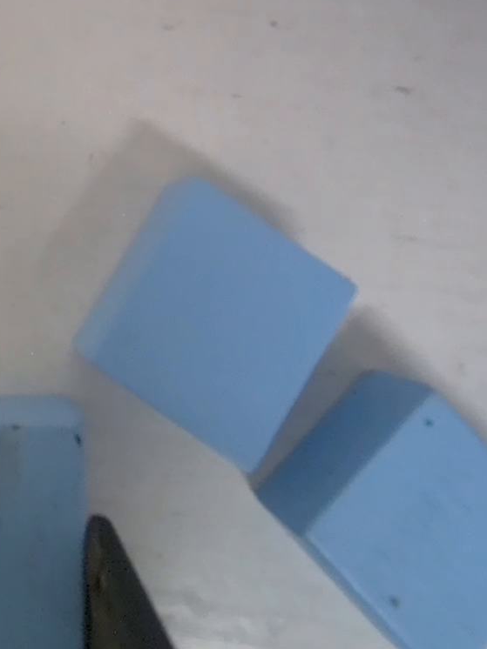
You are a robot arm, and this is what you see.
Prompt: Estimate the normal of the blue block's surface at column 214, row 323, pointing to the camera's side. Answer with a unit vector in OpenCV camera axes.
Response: (0.36, 0.12, -0.92)

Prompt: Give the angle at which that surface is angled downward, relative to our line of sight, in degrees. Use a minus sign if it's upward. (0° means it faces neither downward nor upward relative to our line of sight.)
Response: 7

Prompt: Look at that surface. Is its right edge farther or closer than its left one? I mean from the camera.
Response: Farther

